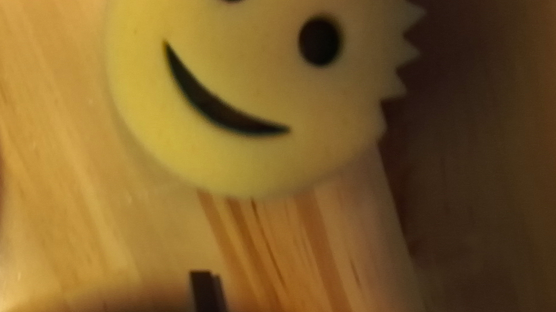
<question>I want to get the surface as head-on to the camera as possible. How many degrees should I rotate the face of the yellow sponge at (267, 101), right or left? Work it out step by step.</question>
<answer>Normal (right, down, forward): [0.18, 0.09, -0.98]
Result: Turn it left by 9 deg.</answer>
